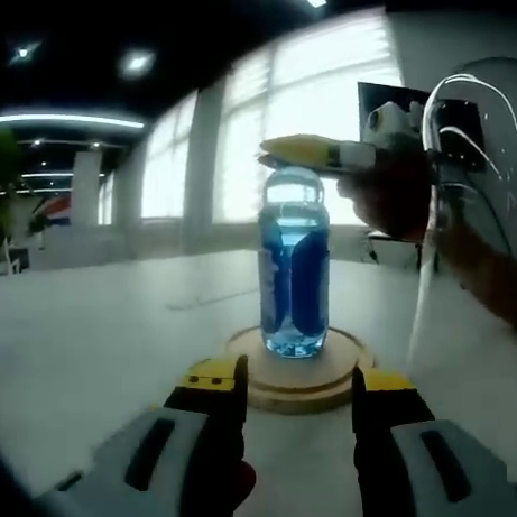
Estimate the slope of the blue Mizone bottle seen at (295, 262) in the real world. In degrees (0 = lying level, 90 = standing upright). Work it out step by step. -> Ends: upper (297, 167); lower (294, 357)
Axis, lower to upper (right, down, forward): [0.00, -0.99, -0.12]
Up: [0.00, -0.99, -0.14]
Result: 89°
